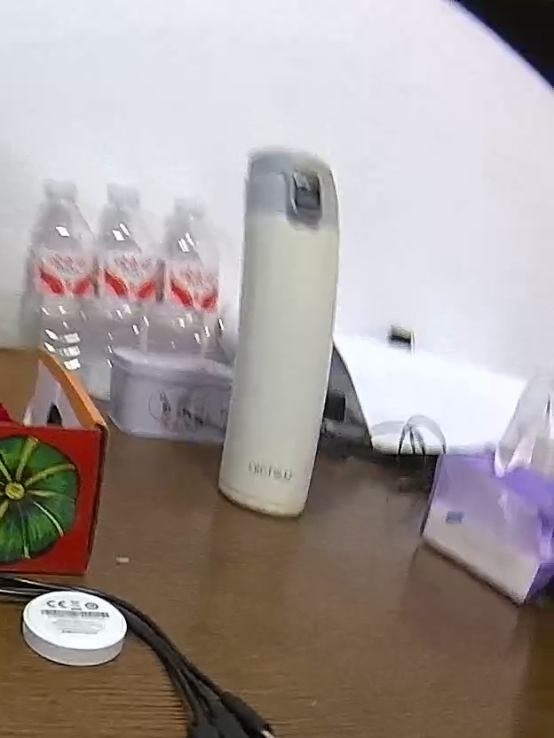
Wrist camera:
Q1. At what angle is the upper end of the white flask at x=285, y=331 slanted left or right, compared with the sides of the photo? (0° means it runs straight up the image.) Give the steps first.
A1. Ends: upper x=291, y=150; lower x=256, y=513
Result: 6° right.

